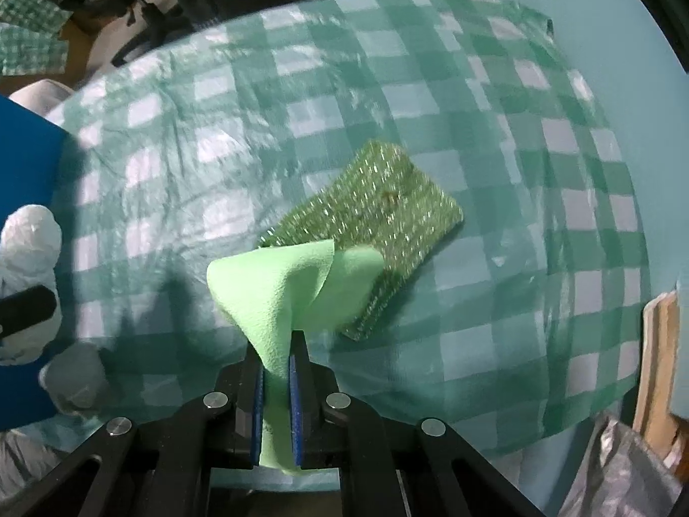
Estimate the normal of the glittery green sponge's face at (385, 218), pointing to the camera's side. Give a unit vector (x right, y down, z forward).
[0.04, -0.06, -1.00]
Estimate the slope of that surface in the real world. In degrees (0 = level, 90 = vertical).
5 deg
